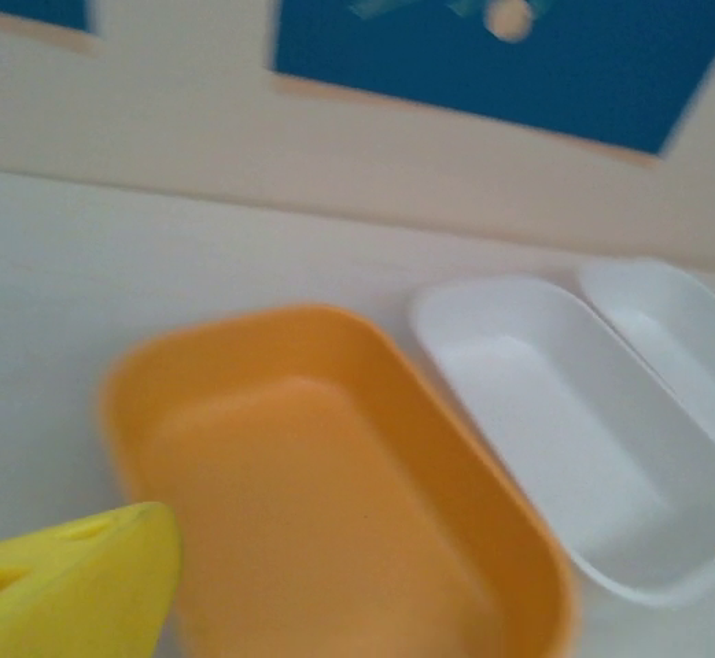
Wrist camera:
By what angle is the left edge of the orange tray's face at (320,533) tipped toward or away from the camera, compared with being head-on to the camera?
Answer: Toward the camera by 8 deg.
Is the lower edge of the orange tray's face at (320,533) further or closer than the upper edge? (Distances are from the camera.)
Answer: Closer.
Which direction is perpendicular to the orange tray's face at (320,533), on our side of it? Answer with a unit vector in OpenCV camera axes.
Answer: x=0.18, y=-0.71, z=-0.68
